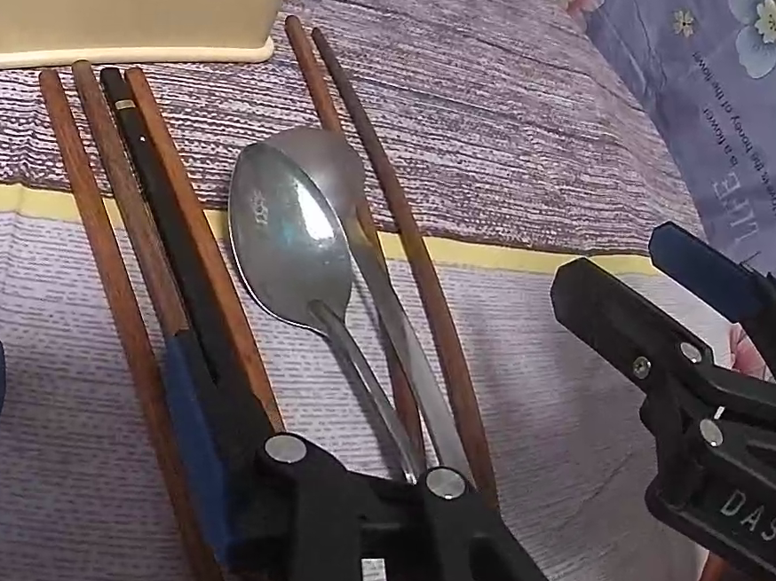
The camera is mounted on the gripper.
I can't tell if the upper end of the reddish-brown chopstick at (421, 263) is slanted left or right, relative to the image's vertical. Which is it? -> Left
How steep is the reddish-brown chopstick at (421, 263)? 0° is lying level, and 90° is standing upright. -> 1°
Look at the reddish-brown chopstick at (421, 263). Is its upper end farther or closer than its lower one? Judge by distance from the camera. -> Farther
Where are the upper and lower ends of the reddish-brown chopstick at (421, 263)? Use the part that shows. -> (312, 29) and (486, 511)
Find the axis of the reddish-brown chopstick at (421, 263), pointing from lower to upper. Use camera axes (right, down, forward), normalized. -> x=-0.30, y=-0.86, z=0.41
